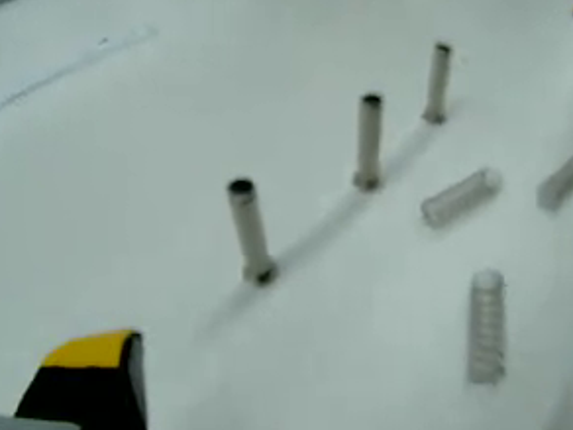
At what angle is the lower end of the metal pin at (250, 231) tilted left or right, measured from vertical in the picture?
13° right

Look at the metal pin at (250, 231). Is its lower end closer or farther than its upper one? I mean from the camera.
farther

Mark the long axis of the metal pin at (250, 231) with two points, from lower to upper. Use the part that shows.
(263, 283) and (238, 179)

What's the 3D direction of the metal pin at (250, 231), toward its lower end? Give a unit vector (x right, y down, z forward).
[0.09, 0.67, 0.73]

